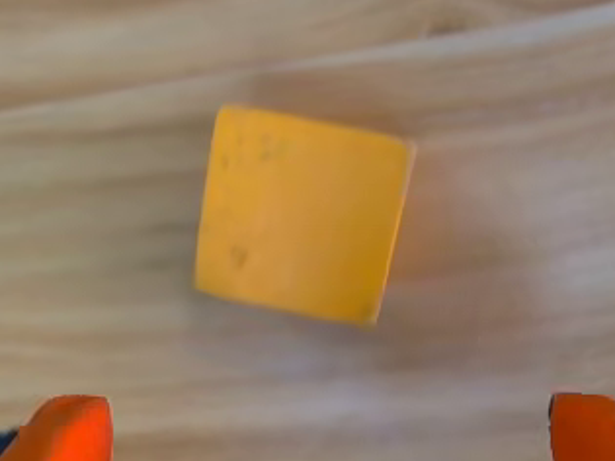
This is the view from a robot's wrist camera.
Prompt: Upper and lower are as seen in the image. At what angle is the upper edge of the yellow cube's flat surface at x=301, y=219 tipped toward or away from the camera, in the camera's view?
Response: 8° toward

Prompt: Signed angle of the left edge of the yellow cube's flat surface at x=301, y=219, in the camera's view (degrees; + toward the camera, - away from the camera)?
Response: -6

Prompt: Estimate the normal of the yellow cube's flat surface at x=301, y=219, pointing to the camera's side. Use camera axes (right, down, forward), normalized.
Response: [-0.10, 0.15, -0.98]

